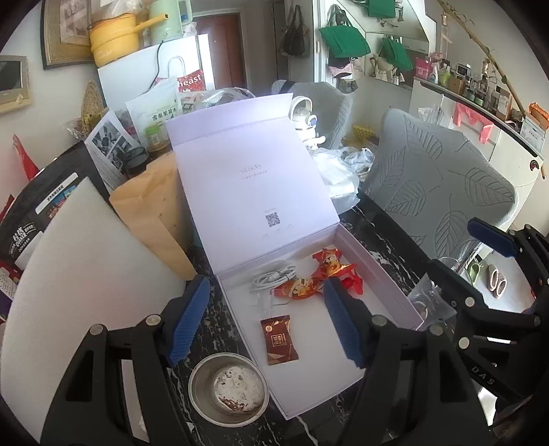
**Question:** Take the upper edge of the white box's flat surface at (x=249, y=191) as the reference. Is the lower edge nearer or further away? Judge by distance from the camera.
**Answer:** Nearer.

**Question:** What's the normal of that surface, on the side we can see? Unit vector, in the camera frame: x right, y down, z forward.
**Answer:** [0.23, -0.19, -0.95]

